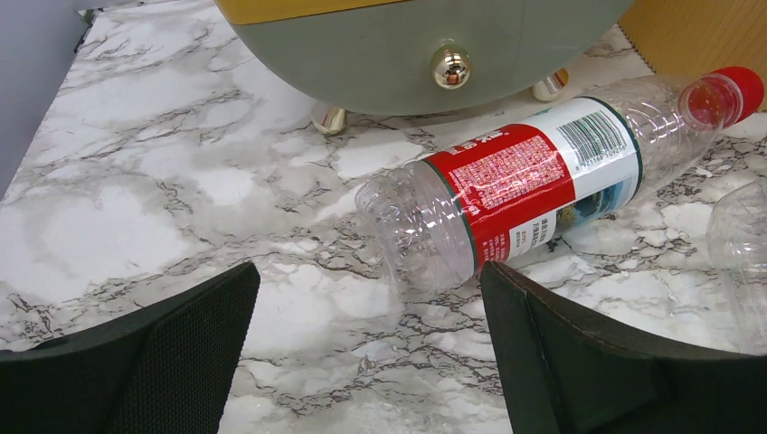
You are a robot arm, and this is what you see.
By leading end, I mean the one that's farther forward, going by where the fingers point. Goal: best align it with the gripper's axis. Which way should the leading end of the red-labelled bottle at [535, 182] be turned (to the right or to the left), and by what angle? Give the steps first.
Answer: Ends: right [762, 84]; left [375, 251]
Axis, left to right (right, down, forward): [0.91, -0.38, 0.15]
Fingers: [0.00, -0.76, 0.65]
Result: turn it 67 degrees to the left
